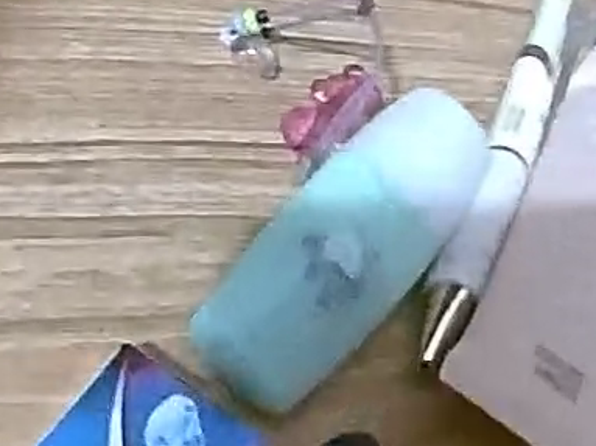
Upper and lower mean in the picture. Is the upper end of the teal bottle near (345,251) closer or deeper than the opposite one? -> Deeper
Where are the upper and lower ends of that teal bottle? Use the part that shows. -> (463,105) and (219,391)
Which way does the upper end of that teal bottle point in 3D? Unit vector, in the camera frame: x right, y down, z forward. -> [0.54, -0.57, 0.62]
